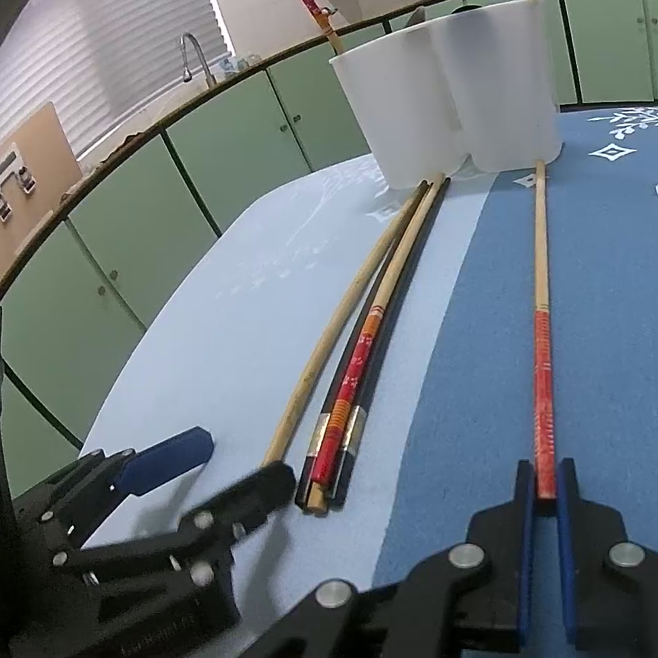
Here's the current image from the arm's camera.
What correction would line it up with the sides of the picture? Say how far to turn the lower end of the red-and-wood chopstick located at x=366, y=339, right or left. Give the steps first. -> Ends: lower x=311, y=512; upper x=441, y=174
Result: Turn it right by 21°.
